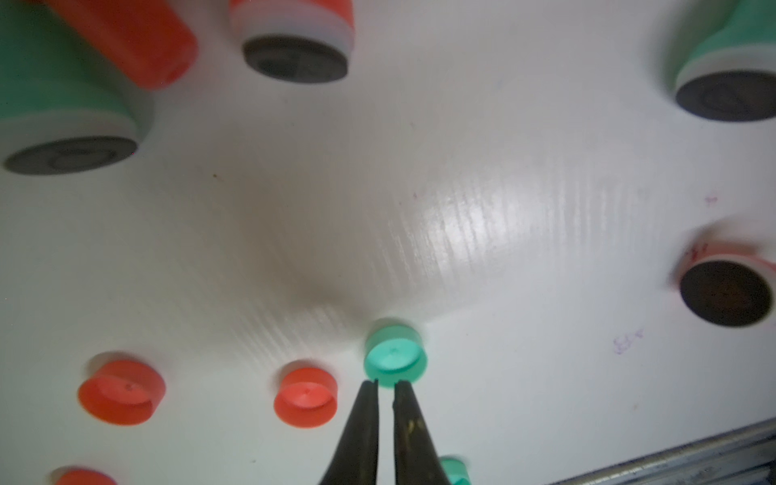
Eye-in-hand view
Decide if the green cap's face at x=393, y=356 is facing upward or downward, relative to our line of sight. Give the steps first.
Normal (right, down, forward): x=0.11, y=0.48, z=-0.87
Result: Downward.
